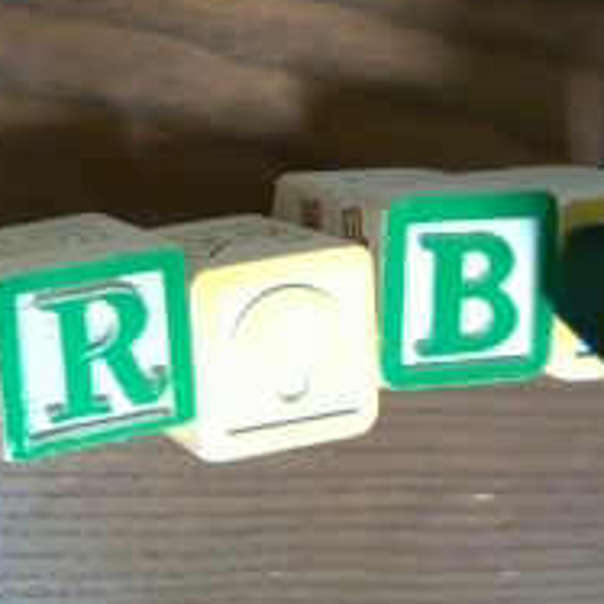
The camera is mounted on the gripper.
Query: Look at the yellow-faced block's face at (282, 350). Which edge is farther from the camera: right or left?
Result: right
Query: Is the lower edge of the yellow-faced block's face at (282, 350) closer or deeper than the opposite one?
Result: deeper
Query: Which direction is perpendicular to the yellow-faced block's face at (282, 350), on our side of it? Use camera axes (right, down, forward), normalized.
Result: (0.56, 0.22, -0.80)
